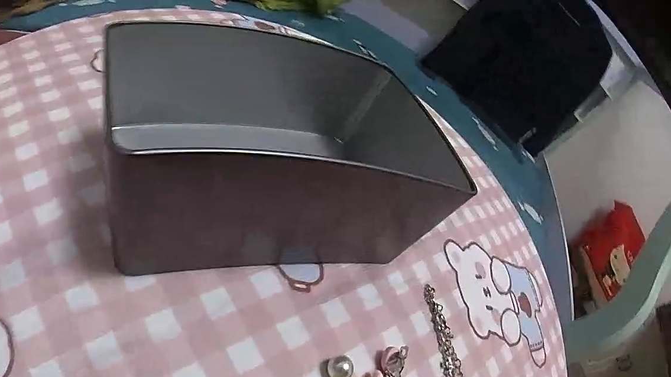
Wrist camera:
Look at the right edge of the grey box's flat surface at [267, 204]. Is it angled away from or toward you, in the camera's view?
Away
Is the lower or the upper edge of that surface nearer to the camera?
The upper edge
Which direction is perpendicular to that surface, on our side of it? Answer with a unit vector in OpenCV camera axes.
x=0.31, y=0.78, z=-0.55
